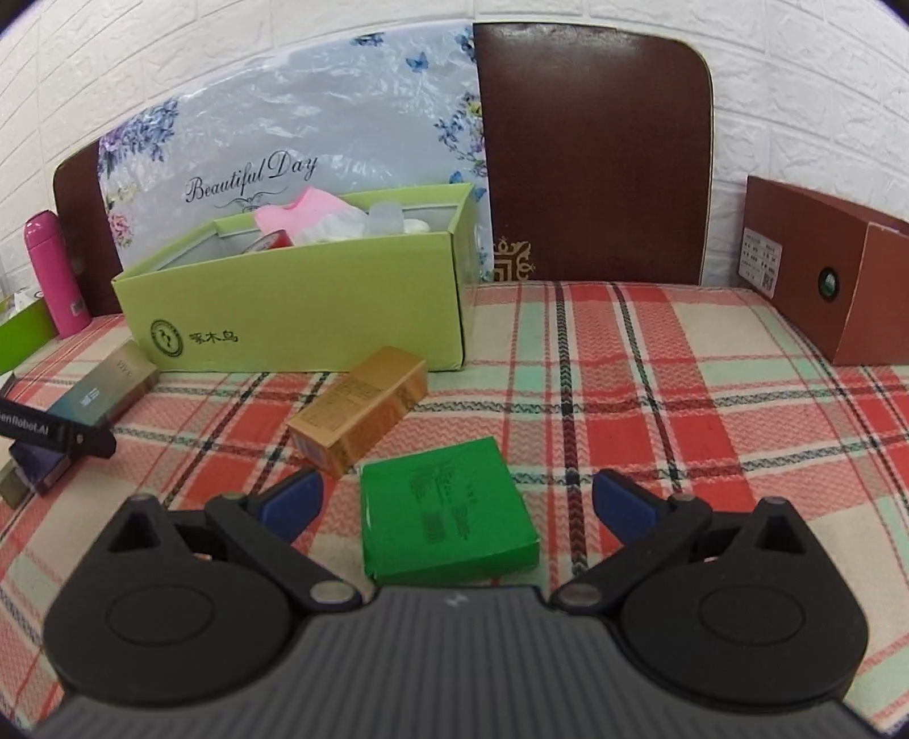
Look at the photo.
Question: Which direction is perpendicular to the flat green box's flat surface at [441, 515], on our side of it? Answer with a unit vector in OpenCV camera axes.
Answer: x=-0.08, y=-0.82, z=-0.56

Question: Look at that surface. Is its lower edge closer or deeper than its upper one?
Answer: Closer

